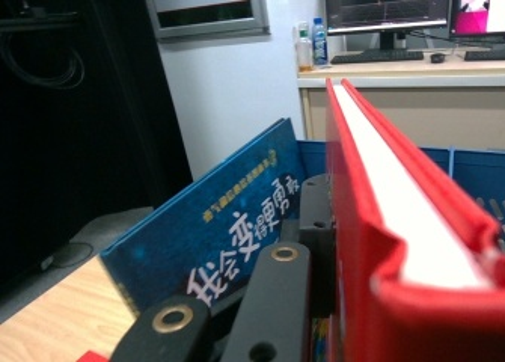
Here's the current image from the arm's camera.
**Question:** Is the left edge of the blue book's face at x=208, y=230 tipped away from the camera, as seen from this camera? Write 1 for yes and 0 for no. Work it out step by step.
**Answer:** Normal (right, down, forward): [0.82, -0.04, -0.57]
Result: 0

